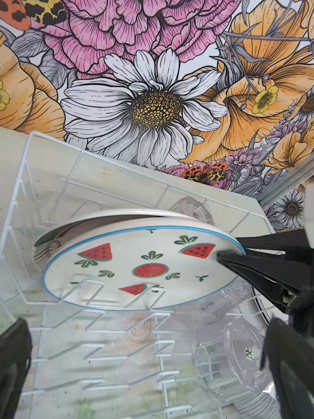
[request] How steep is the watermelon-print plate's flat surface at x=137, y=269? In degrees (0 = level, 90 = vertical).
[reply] 89 degrees.
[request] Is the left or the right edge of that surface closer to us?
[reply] The left edge.
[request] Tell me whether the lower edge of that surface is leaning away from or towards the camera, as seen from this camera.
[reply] Away from the camera.
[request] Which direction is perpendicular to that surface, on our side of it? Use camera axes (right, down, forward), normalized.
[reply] x=0.14, y=0.78, z=-0.62
